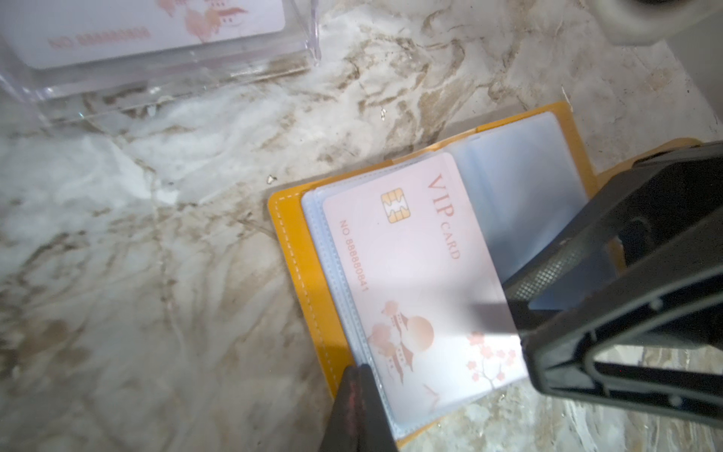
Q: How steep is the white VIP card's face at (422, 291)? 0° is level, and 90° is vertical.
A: 18°.
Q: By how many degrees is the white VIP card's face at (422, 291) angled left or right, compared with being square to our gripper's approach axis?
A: 0°.
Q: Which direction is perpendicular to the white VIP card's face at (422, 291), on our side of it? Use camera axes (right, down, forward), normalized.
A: x=0.04, y=-0.10, z=-0.99
